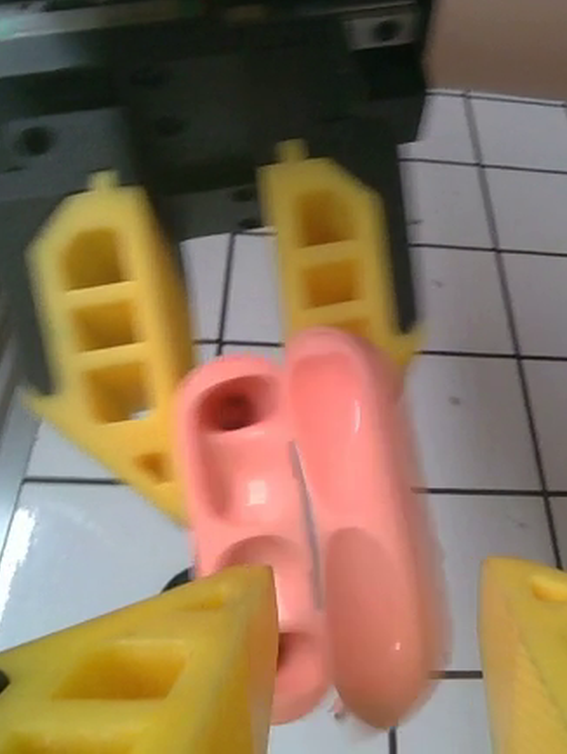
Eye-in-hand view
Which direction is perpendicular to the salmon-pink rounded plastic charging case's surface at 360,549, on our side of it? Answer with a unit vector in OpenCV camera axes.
(-0.81, 0.01, -0.59)
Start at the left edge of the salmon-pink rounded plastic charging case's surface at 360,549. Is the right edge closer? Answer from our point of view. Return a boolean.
true
